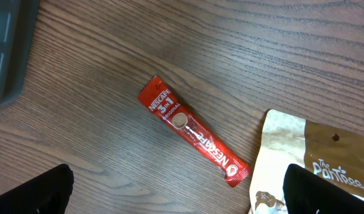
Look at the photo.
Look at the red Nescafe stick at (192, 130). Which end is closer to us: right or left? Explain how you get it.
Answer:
Ends: right (245, 177); left (144, 87)
Axis, left to right (right, down, forward): [0.73, 0.67, 0.14]
Result: Left
